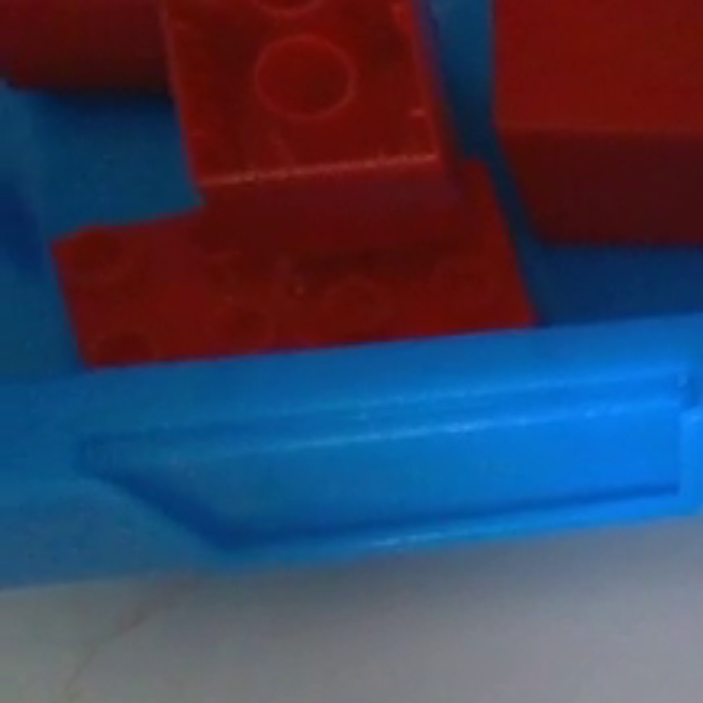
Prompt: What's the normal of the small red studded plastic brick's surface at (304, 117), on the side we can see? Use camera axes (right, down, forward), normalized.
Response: (-0.31, -0.47, -0.83)

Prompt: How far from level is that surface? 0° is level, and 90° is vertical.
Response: 3°

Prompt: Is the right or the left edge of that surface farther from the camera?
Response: Left

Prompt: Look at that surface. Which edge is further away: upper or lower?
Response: Upper

